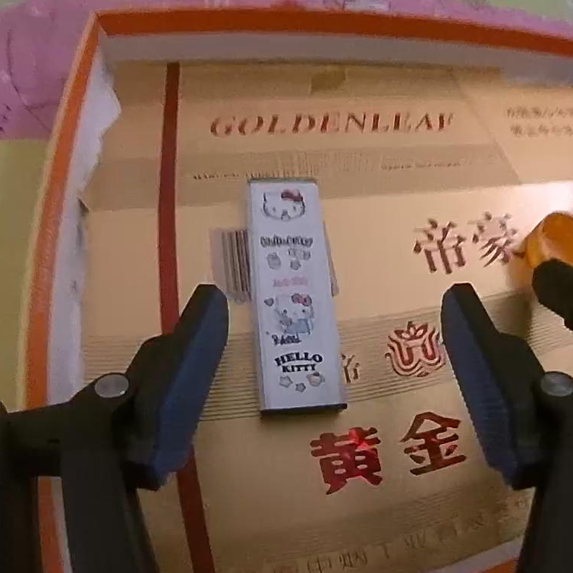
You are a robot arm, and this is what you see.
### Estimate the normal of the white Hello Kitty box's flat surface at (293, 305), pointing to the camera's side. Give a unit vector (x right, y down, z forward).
x=0.13, y=-0.38, z=-0.92

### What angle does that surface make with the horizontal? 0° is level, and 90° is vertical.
4°

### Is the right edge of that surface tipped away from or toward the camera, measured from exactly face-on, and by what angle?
away from the camera by 9°

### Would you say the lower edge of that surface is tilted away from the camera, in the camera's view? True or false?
false

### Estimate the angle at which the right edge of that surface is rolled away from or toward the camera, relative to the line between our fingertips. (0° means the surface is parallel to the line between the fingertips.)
away from the camera by 12°

